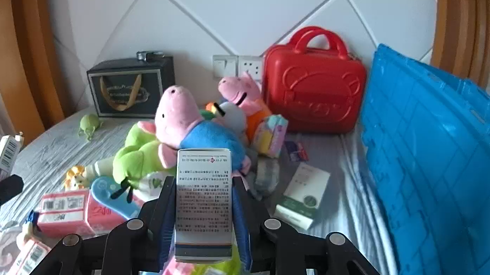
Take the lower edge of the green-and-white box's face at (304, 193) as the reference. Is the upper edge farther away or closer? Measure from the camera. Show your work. Normal (right, down, forward): (0.07, -0.81, -0.58)
Result: Farther away
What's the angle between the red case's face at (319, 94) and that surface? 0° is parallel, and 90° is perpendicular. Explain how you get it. Normal (right, down, forward): (-0.01, 0.54, -0.84)
Other normal: (0.07, -0.81, -0.58)
Result: 87 degrees
